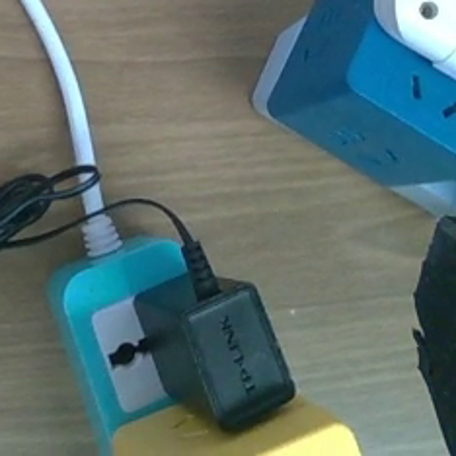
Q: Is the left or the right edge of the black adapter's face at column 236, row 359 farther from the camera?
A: The right edge.
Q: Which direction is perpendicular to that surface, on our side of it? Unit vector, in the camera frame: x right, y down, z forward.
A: x=0.31, y=-0.06, z=-0.95
